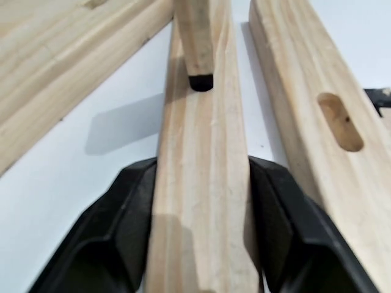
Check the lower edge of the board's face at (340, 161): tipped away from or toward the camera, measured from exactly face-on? Toward
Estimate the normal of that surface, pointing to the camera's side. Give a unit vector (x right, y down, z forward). [0.01, -0.45, -0.89]
